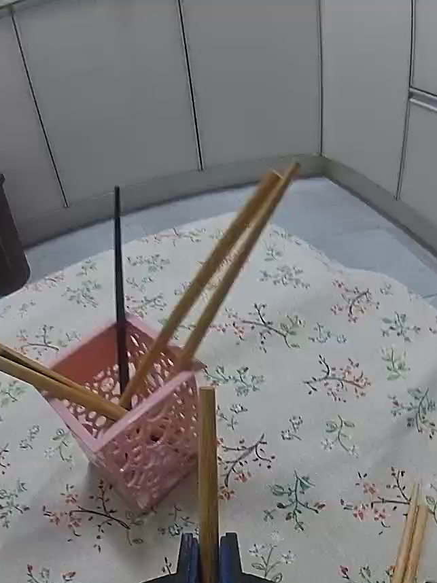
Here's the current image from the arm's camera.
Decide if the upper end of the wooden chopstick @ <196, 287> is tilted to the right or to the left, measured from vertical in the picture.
to the right

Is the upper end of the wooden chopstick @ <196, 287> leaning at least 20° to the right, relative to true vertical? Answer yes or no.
yes

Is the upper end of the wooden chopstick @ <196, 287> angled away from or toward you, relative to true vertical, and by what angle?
1° away from me

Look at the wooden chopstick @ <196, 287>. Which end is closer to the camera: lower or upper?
the upper end

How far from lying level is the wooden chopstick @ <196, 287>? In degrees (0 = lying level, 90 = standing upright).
53°

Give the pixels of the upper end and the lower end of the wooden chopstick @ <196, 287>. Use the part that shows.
<276, 173> and <121, 405>

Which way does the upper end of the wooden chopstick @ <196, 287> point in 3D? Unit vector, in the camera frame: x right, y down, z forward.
(0.52, -0.75, -0.42)

